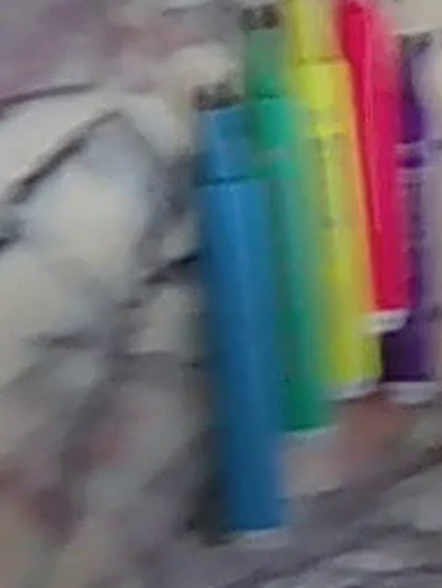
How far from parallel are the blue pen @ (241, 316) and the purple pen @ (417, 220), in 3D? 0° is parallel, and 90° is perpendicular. 15 degrees.
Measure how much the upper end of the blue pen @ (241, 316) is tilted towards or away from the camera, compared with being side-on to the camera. Towards by 3 degrees.
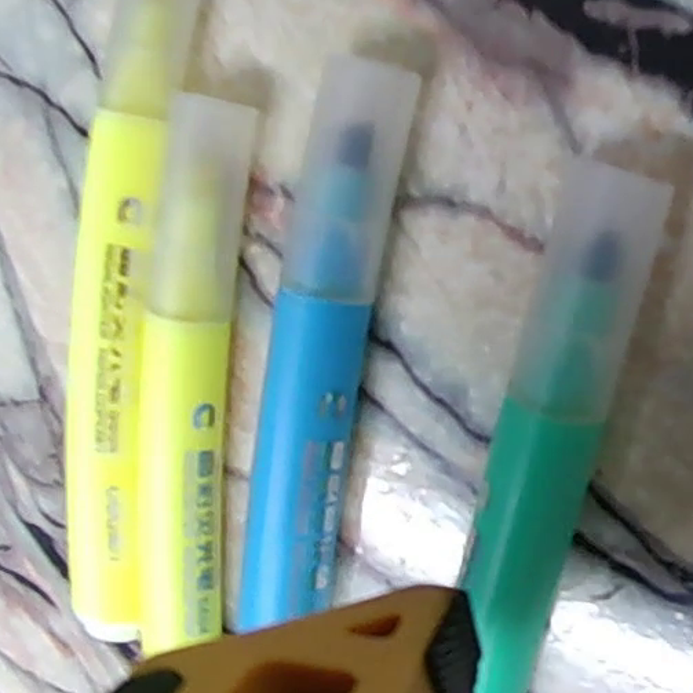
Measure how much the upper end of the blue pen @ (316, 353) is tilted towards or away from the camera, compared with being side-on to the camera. Towards by 12 degrees.
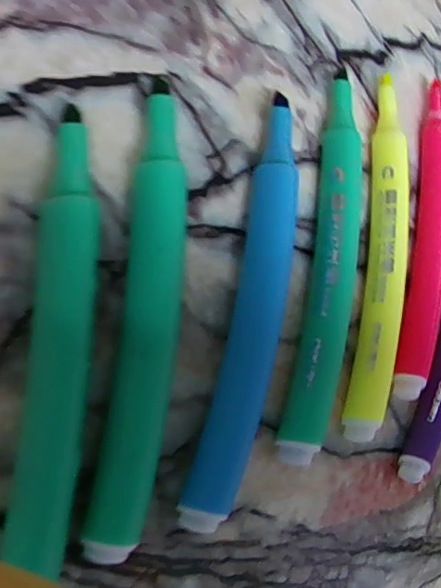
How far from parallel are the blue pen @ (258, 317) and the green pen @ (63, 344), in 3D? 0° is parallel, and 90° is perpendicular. 12 degrees.
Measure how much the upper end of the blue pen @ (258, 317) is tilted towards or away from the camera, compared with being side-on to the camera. Away by 14 degrees.
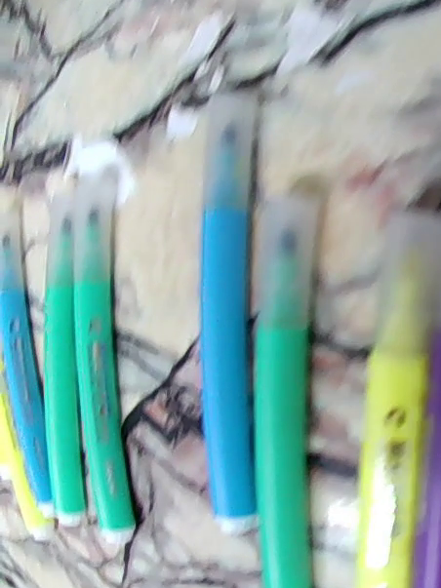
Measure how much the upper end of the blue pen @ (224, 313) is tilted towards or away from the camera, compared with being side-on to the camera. 0 degrees.
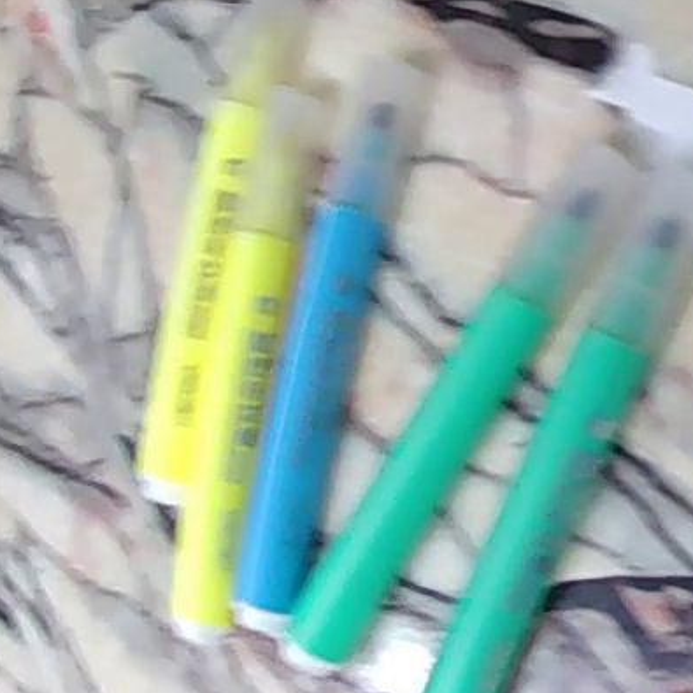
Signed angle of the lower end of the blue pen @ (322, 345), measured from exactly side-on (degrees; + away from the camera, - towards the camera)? -2
